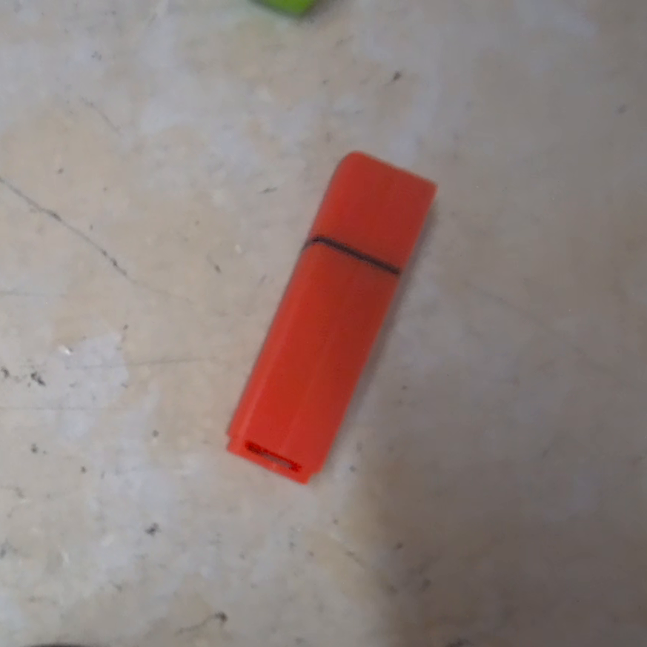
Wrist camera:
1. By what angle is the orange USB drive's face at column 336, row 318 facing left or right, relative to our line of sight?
27° right
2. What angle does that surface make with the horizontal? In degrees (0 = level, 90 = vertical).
1°
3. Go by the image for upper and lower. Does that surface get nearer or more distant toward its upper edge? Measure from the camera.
more distant
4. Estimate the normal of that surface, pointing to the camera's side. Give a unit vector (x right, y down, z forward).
(0.42, -0.20, -0.88)
